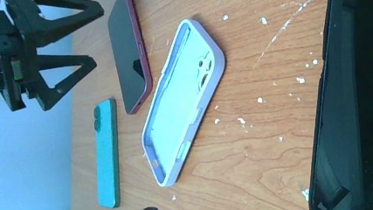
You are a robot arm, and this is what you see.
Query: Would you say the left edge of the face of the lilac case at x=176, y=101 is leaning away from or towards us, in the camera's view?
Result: away from us
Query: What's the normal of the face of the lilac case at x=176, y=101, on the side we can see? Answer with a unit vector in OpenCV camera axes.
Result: x=-0.87, y=-0.01, z=-0.49
